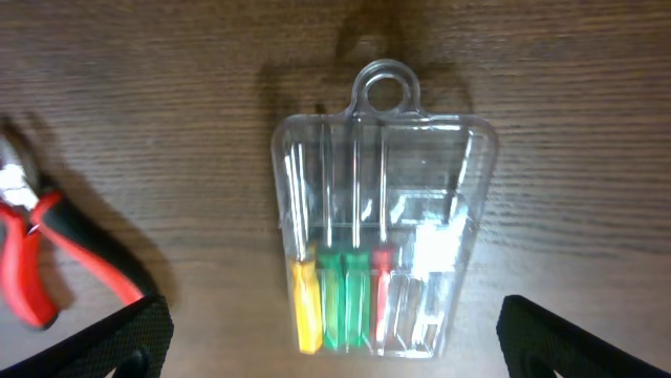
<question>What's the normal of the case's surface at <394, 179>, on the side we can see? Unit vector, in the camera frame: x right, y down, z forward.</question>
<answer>(-0.02, 0.48, -0.88)</answer>
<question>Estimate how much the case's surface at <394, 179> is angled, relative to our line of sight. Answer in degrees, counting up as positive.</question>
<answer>-28</answer>
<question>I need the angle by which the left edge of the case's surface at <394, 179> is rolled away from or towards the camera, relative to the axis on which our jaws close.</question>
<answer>1 degree away</answer>
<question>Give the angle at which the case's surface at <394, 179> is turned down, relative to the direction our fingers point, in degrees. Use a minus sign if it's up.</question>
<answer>4</answer>
